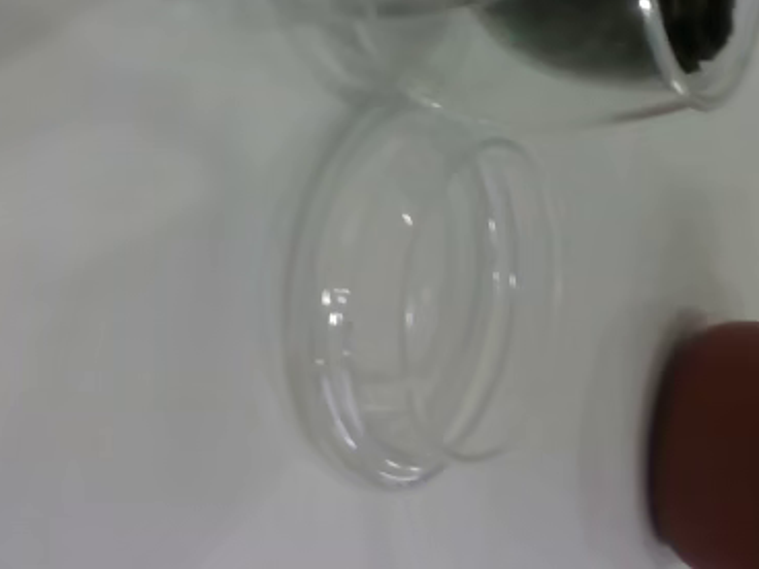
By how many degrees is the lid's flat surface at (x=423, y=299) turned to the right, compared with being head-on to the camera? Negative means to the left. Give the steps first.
Normal (right, down, forward): [0.83, 0.11, -0.55]
Result: 59

